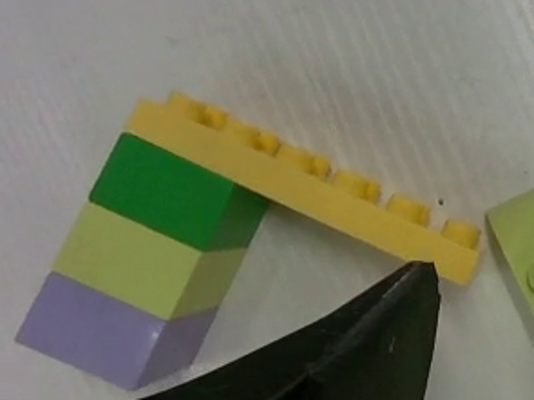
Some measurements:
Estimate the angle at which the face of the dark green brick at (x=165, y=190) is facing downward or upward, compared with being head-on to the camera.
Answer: 3 deg upward
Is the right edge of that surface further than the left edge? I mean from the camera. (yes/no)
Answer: No
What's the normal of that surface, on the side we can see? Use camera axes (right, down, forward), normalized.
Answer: (-0.28, -0.04, -0.96)
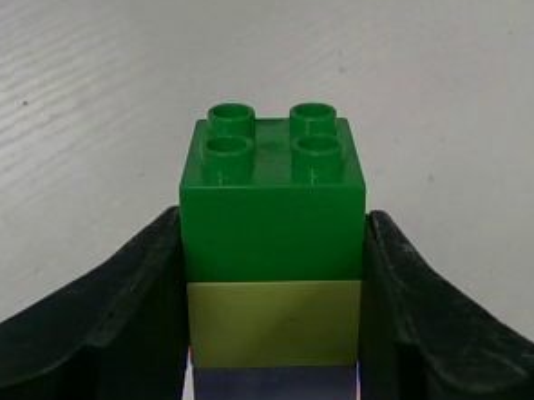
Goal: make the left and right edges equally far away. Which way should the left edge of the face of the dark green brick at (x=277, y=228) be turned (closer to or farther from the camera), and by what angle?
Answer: Turn it 1 deg farther from the camera
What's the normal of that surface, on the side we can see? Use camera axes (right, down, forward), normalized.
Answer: (0.00, 0.48, -0.88)
